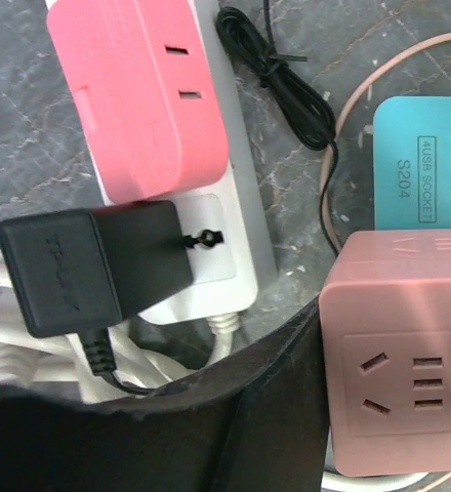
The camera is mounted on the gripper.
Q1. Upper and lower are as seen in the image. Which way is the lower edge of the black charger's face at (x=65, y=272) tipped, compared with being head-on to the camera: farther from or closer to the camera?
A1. Farther from the camera

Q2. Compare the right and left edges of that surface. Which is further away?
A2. The left edge

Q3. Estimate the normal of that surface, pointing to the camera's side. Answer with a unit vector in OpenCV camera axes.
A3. (-0.29, 0.15, -0.95)

